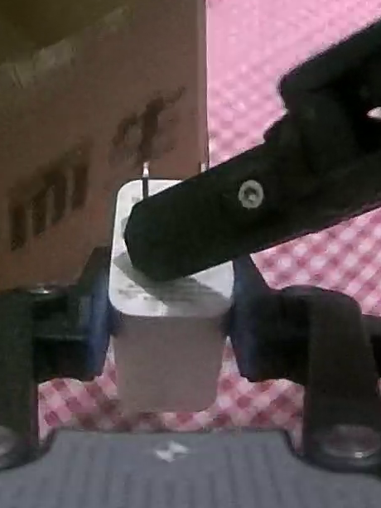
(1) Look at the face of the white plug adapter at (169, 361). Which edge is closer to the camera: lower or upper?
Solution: upper
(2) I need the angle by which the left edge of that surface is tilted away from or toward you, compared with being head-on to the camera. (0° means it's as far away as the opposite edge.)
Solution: 3 degrees away
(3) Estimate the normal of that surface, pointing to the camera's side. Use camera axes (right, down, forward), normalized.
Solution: (-0.01, 0.74, -0.67)
